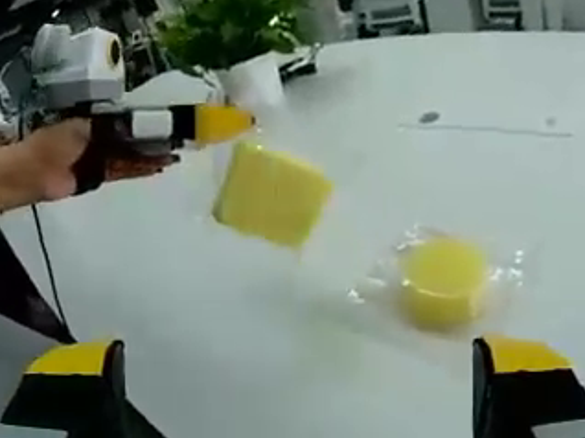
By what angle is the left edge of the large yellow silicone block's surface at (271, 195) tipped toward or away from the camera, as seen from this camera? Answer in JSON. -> {"direction": "toward", "degrees": 3}
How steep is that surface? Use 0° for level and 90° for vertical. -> 67°
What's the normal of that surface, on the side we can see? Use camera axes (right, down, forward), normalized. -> x=0.10, y=0.19, z=-0.98
